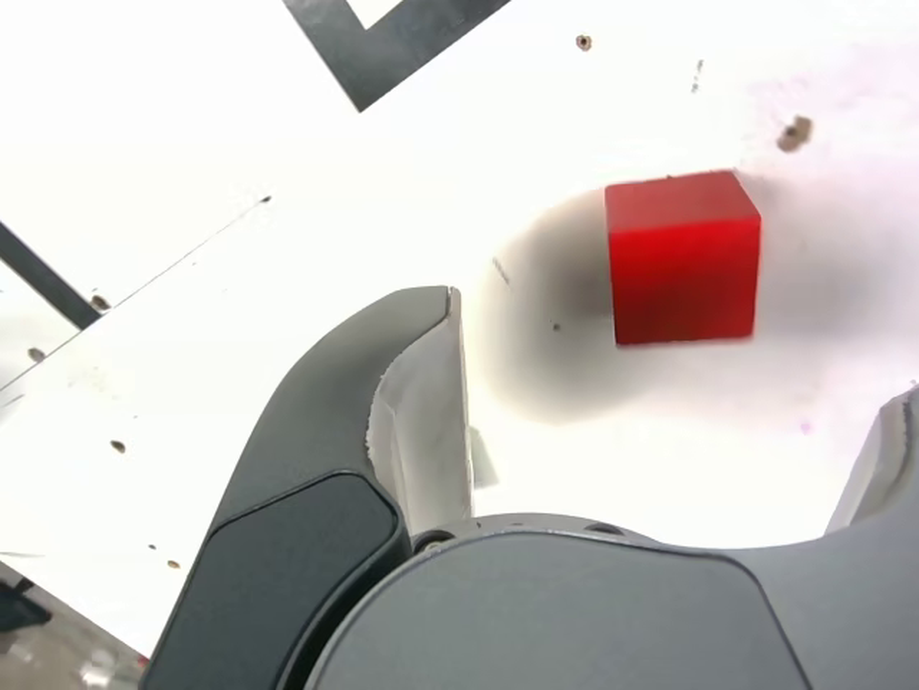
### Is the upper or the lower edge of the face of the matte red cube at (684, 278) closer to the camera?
The upper edge

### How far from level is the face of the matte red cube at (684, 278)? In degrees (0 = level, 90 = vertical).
2°

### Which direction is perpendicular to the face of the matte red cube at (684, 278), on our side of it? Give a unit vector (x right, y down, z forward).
[-0.17, 0.54, -0.82]

